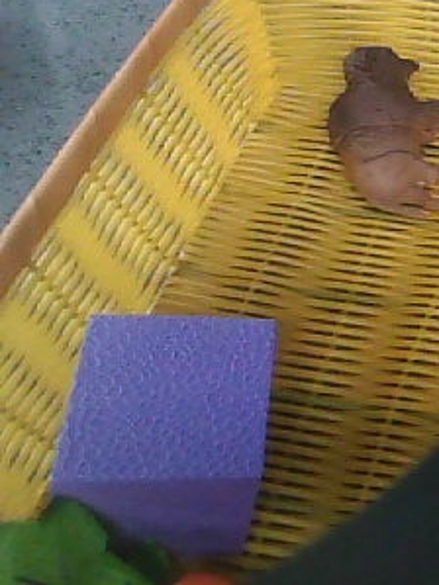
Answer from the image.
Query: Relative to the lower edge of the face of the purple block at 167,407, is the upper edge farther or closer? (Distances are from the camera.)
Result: Farther.
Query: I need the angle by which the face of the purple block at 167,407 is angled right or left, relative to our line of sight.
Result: 0 degrees.
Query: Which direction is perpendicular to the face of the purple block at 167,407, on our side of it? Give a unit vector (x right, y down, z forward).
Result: (0.05, -0.57, -0.82)
